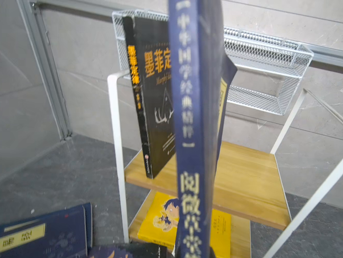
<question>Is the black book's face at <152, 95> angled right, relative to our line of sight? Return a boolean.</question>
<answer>True</answer>
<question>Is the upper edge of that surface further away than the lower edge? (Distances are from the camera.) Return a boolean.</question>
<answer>False</answer>
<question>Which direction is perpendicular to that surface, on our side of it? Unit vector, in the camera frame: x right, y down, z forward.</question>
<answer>x=0.91, y=0.14, z=-0.38</answer>
